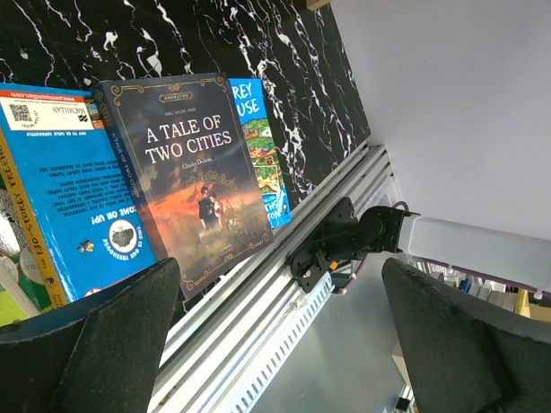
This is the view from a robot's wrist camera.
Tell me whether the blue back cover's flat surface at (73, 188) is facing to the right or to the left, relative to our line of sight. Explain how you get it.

Normal (right, down, forward): (0.88, -0.19, -0.44)
Result: To the right.

